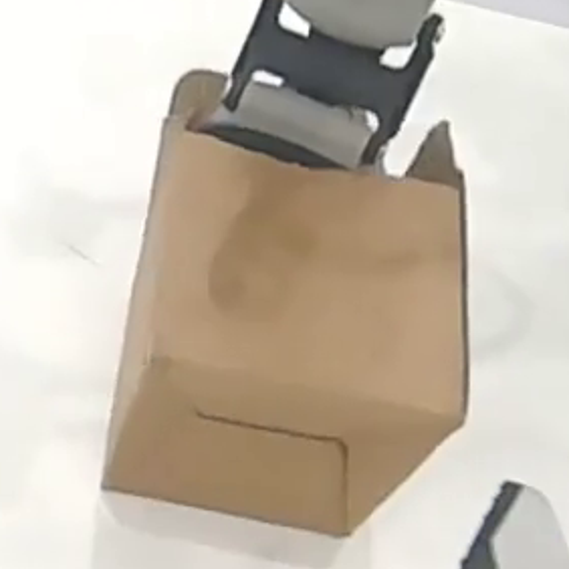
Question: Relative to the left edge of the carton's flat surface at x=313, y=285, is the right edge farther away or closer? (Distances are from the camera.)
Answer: Farther away.

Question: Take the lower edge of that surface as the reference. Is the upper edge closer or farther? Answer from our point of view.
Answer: Farther.

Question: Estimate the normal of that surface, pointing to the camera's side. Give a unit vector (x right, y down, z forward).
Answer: x=0.30, y=-0.56, z=-0.77

